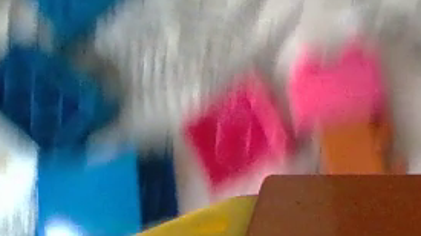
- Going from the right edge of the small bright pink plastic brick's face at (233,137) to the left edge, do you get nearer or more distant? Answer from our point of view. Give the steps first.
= Normal (right, down, forward): x=-0.36, y=-0.04, z=-0.93
Result: more distant
